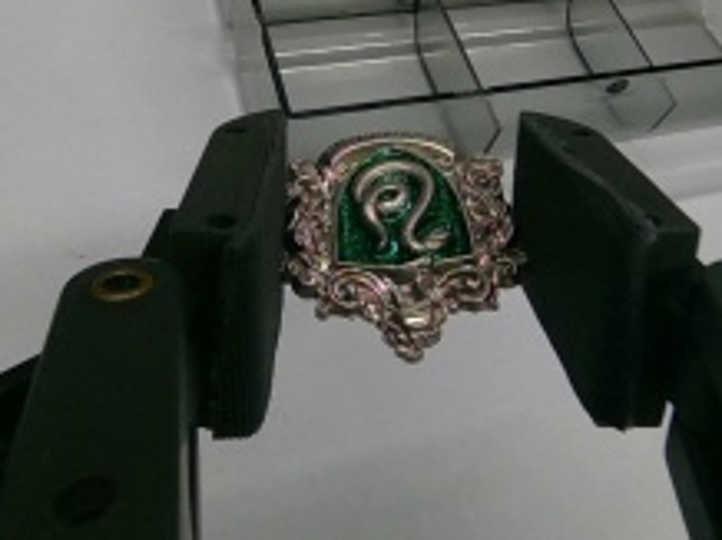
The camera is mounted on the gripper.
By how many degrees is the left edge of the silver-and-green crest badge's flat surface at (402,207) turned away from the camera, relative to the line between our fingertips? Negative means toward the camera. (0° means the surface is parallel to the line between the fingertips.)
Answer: -5
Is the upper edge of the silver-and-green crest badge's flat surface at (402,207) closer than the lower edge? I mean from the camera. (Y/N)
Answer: N
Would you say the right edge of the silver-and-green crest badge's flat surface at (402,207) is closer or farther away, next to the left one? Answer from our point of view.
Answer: Farther away
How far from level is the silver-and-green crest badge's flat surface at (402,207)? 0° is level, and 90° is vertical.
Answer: 12 degrees
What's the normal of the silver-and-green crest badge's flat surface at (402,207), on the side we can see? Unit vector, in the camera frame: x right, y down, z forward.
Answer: [0.11, -0.24, -0.97]
